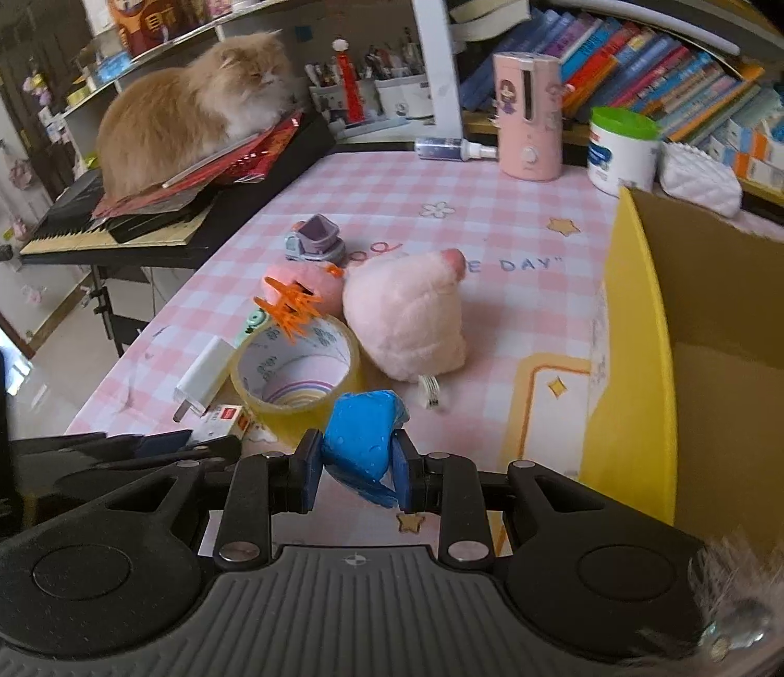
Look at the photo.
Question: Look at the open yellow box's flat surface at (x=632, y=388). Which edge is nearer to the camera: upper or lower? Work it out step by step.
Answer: Normal (right, down, forward): x=-0.93, y=-0.18, z=0.33
Result: Lower.

